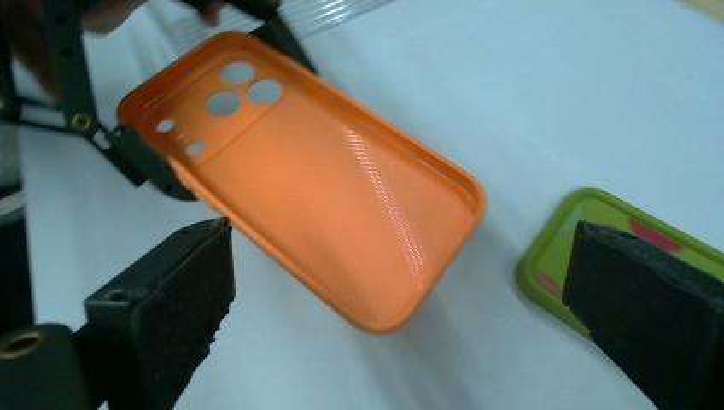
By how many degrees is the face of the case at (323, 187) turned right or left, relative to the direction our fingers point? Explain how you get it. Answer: Normal (right, down, forward): x=-0.02, y=-0.42, z=-0.91
Fingers: x=-0.01, y=-0.31, z=0.95
Result: Left by 3 degrees.
